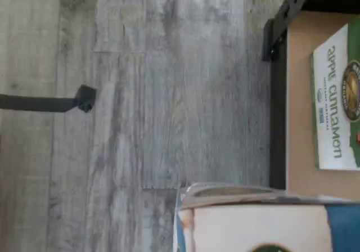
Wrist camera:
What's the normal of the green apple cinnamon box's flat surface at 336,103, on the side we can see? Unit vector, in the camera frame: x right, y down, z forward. [-1.00, 0.02, -0.02]
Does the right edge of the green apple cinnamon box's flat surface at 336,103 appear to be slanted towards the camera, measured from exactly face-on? Yes
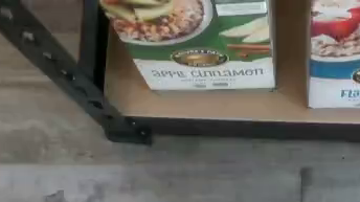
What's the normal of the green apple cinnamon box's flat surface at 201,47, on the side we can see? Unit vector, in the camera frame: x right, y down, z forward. [-0.03, 0.93, -0.36]
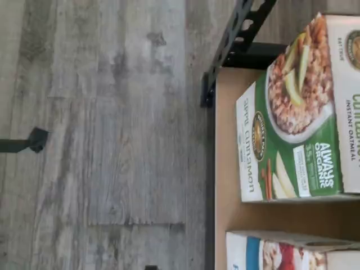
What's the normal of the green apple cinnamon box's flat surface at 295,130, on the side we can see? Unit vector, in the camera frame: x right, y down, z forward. [-0.99, -0.02, -0.14]
